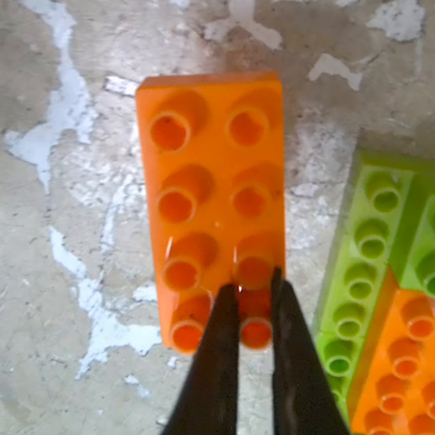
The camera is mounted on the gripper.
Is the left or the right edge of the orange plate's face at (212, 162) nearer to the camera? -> Right.
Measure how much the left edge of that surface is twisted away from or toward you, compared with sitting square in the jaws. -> 2° away.
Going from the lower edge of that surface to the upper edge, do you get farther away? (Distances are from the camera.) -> No.
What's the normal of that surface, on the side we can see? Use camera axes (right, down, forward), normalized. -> (-0.12, 0.50, -0.86)
